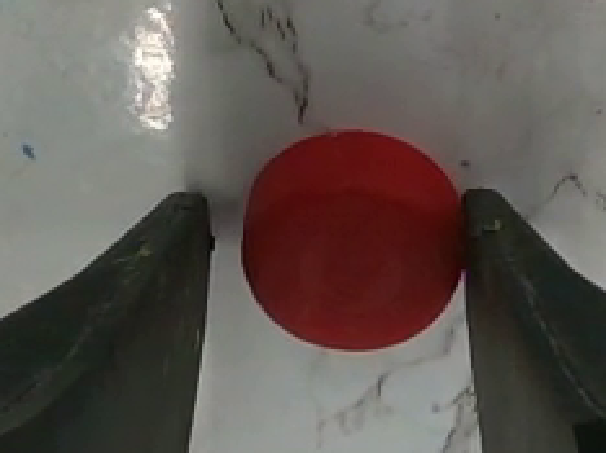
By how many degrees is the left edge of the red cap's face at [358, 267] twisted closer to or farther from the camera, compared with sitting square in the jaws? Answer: 3 degrees closer to the camera
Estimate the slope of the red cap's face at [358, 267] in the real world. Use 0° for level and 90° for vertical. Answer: 7 degrees
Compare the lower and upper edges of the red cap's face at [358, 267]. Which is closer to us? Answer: The upper edge
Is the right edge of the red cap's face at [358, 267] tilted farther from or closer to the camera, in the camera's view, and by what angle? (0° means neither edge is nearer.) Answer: 3 degrees farther from the camera
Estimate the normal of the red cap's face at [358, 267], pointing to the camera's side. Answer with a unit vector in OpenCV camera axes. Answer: (0.00, 0.49, -0.87)
